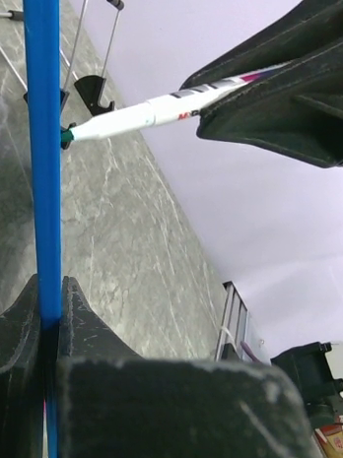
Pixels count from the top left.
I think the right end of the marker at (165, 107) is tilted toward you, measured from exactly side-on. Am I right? No.
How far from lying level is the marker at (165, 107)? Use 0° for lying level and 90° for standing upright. 49 deg.
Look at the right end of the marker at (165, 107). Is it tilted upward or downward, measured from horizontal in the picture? Up.
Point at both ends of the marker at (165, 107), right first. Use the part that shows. (287, 68) and (61, 141)
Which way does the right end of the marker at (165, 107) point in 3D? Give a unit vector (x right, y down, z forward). (0.87, -0.34, 0.37)
